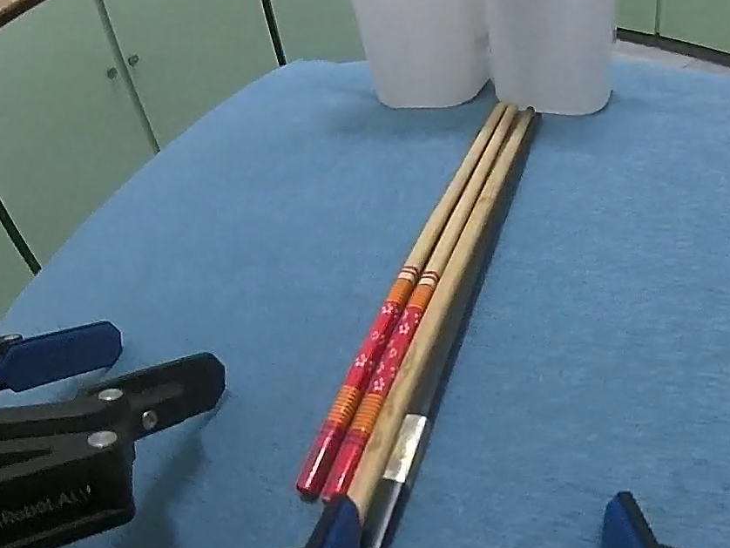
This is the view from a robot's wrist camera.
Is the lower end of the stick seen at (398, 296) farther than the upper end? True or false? false
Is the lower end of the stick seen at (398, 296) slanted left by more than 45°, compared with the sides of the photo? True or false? false
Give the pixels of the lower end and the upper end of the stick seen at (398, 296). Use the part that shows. (303, 497) and (505, 102)
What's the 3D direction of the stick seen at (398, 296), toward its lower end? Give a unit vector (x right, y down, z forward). (-0.38, 0.65, -0.65)
